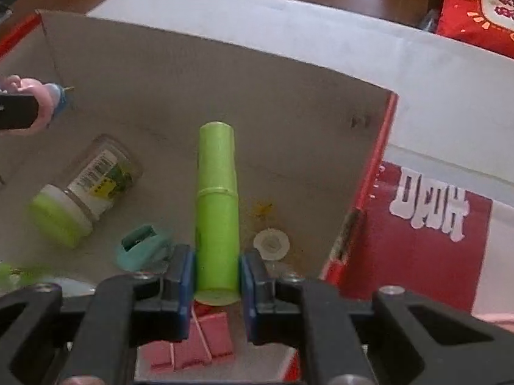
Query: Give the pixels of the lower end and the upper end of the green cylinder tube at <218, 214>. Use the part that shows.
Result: <216, 306> and <219, 121>
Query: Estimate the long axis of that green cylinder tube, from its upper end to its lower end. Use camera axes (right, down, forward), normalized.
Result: (0.05, 0.78, -0.62)
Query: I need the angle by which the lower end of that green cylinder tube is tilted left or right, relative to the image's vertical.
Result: 1 deg left.
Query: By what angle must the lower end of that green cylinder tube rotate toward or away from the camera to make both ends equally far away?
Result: Turn it 38 deg away from the camera.
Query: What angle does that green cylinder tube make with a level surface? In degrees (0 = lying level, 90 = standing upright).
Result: 2 deg.
